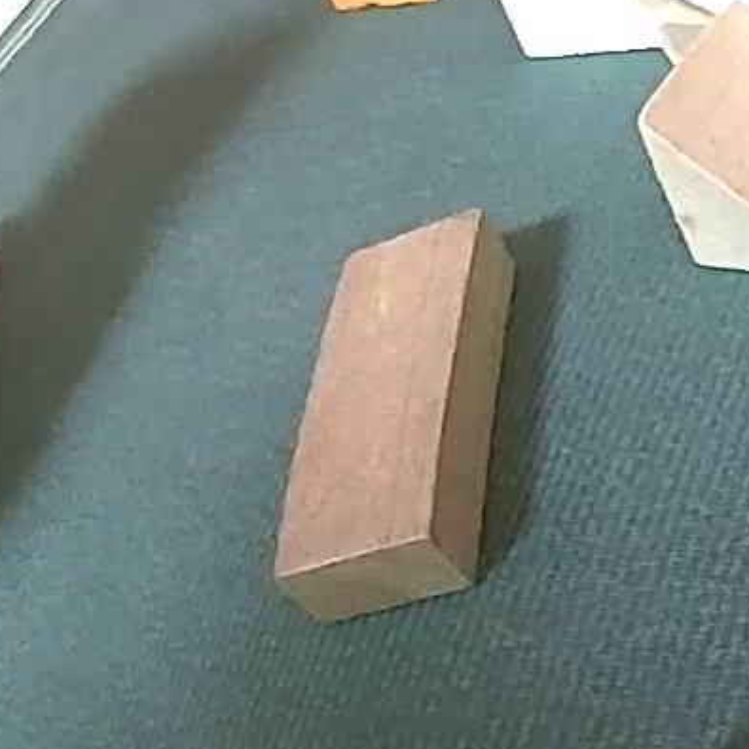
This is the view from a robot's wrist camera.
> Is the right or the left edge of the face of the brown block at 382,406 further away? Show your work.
Normal (right, down, forward): [-0.53, -0.60, -0.60]
Result: the left edge
